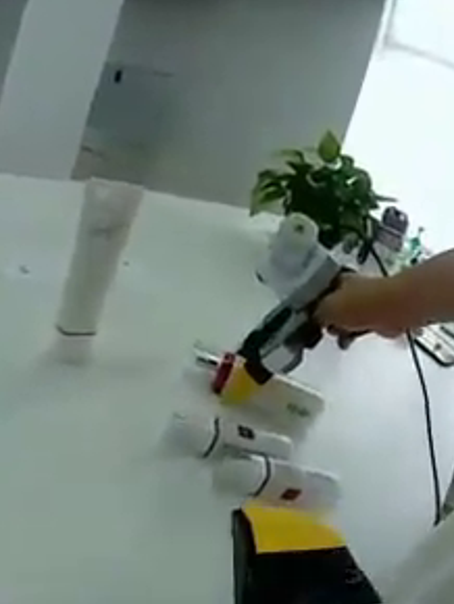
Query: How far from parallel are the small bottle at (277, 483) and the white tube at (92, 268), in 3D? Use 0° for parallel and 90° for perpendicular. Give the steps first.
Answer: Ends: right (340, 494); left (214, 470)
Axis, left to right (right, down, forward): (0.95, 0.26, 0.17)
Other ends: upper (118, 180); lower (66, 357)
Other axis, lower to upper: (0.38, -0.87, -0.31)
Result: 85 deg.
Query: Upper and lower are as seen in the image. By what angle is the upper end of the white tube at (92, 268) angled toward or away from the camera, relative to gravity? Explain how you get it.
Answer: Ends: upper (118, 180); lower (66, 357)
Axis, lower to upper (right, down, forward): (0.38, -0.87, -0.31)
Up: (0.38, -0.86, -0.33)
Result: Away from the camera by 2 deg.
